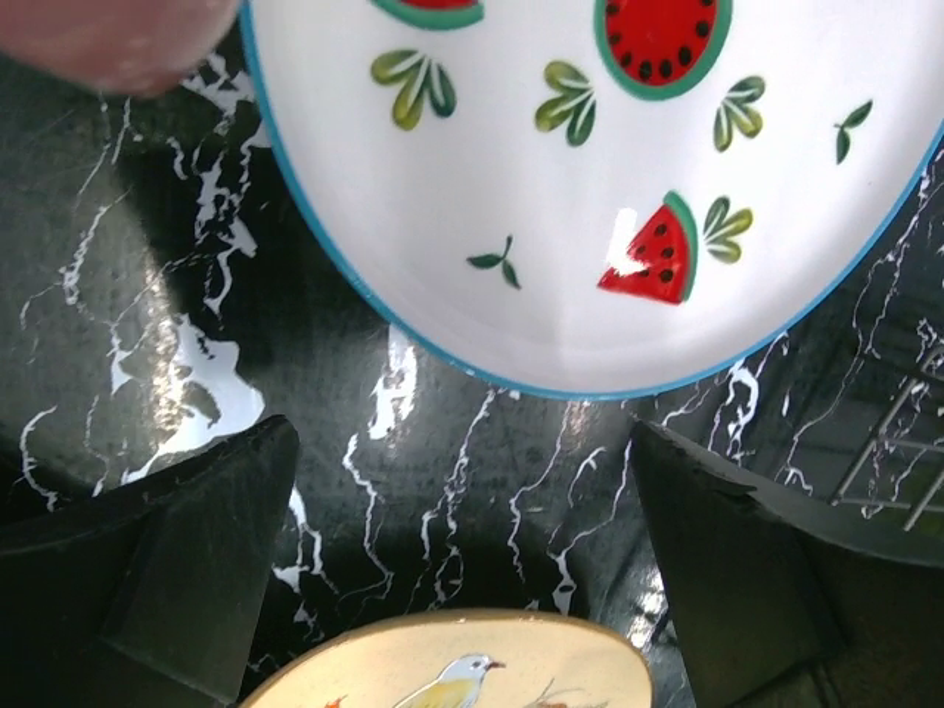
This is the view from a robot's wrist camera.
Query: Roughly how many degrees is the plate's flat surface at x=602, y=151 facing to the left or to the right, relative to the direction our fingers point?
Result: 20° to the right
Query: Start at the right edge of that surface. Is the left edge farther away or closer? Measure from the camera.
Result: closer
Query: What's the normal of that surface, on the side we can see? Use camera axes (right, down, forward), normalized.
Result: x=0.30, y=0.37, z=-0.88
